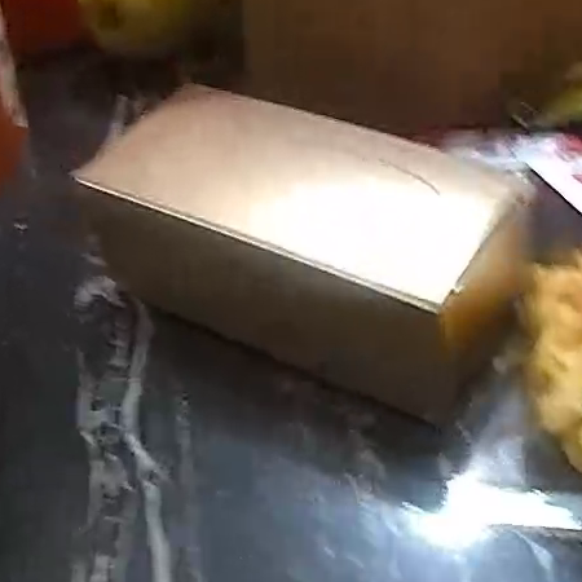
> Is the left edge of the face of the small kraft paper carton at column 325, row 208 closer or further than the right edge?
Further
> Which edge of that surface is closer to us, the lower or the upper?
The lower edge
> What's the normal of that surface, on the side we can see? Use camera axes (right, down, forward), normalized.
(-0.14, -0.69, -0.71)
